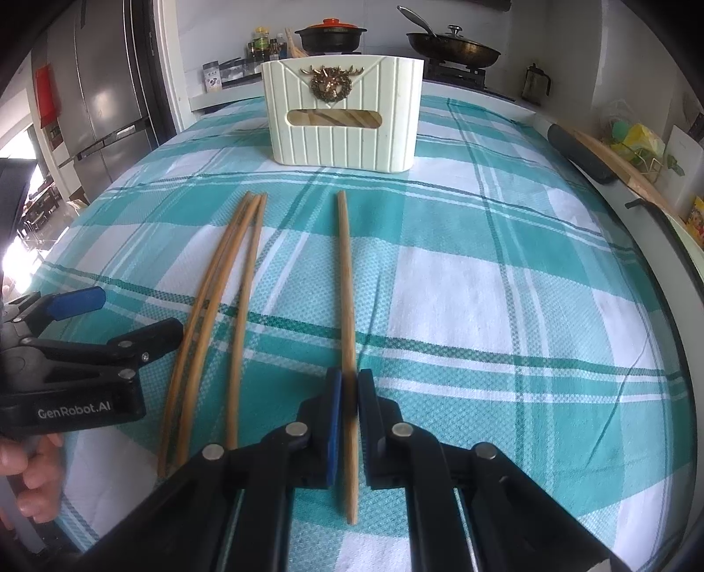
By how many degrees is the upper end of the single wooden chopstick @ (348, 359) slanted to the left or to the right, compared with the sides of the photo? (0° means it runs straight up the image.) 2° to the left.
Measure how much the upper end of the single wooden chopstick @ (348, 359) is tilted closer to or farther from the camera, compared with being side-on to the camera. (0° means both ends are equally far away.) 38° farther from the camera.
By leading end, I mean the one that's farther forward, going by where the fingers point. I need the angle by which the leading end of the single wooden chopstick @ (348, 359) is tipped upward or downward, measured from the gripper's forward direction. 39° upward.
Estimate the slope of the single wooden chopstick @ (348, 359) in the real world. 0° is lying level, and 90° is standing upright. 1°.
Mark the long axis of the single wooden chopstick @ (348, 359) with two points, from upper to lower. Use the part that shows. (343, 191) and (353, 524)
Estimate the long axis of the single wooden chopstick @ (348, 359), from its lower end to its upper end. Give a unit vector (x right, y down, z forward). (-0.04, -0.76, 0.64)
